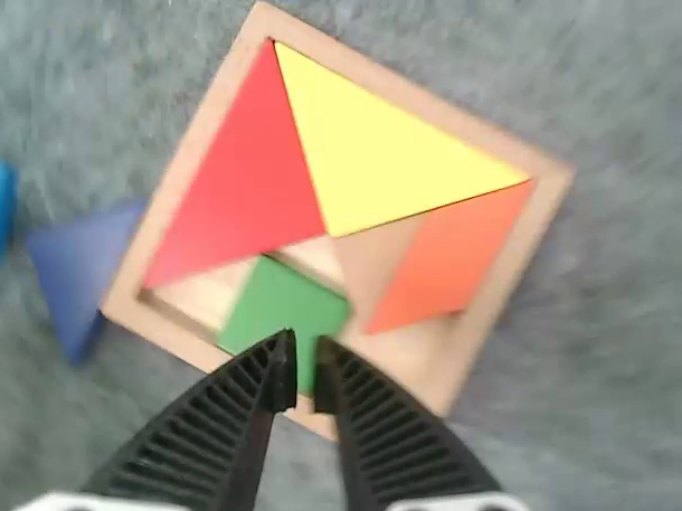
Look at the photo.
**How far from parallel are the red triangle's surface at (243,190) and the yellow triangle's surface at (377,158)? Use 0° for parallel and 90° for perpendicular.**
1°

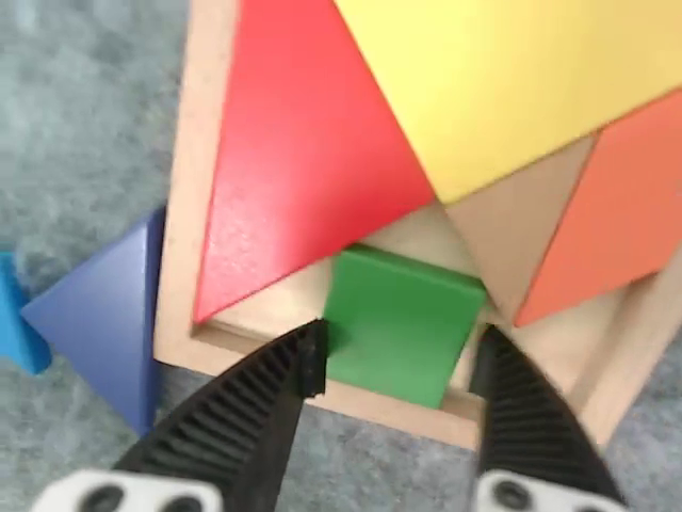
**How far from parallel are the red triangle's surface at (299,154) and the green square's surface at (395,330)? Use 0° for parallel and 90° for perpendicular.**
3°

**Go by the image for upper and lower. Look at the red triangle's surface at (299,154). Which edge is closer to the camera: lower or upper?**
Upper

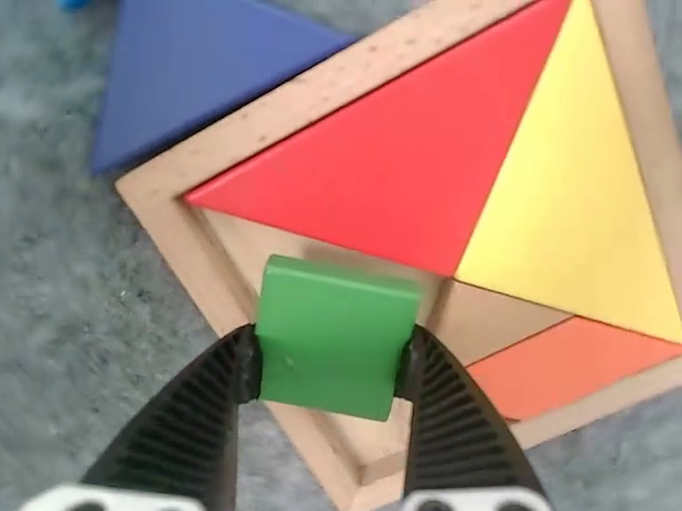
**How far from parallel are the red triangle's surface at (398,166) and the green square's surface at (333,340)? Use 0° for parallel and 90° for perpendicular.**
6°

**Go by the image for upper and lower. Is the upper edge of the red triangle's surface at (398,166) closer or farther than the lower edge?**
Closer

